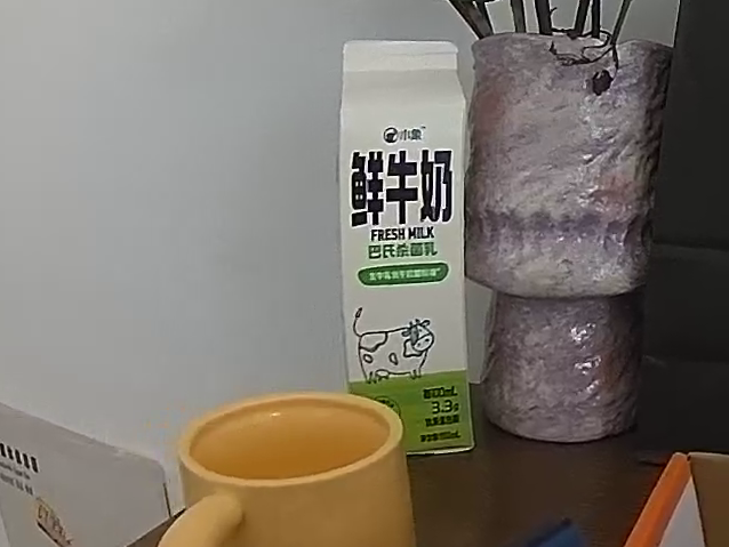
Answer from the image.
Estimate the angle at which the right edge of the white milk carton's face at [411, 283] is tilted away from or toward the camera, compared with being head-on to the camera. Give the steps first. Normal (right, down, forward): x=0.06, y=0.17, z=-0.98
Result: 7° away
